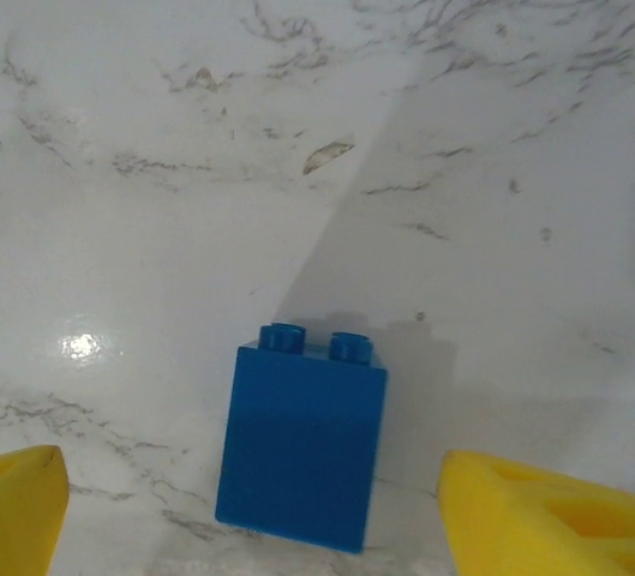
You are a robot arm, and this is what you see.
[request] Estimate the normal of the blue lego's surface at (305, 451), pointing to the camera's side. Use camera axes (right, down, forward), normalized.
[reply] x=-0.07, y=-0.03, z=-1.00
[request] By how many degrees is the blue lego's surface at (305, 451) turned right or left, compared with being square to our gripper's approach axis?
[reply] Left by 12 degrees.
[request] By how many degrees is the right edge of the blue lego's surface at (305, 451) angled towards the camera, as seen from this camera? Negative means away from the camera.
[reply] 6
